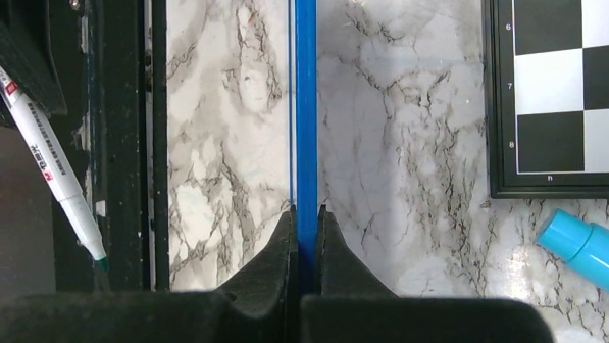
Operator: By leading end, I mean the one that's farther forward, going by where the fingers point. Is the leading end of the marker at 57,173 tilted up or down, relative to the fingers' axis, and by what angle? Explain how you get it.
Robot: Ends: upper 1,66; lower 107,269
Axis, lower to upper (right, down, forward): [-0.34, -0.92, -0.22]
Fingers: [0.03, -0.77, 0.64]
Result: 54 degrees up
